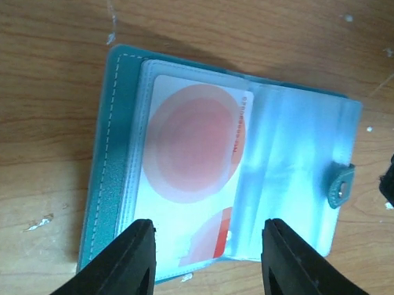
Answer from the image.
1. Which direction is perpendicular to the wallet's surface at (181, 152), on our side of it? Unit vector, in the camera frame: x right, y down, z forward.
x=0.54, y=0.24, z=-0.81
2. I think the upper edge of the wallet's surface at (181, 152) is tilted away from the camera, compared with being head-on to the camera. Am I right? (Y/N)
N
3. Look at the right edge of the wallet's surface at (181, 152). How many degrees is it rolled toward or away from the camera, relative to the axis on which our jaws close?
Away from the camera by 34°
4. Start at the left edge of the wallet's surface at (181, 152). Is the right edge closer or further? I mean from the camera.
Further
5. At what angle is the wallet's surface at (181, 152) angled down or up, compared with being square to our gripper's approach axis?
Up by 12°
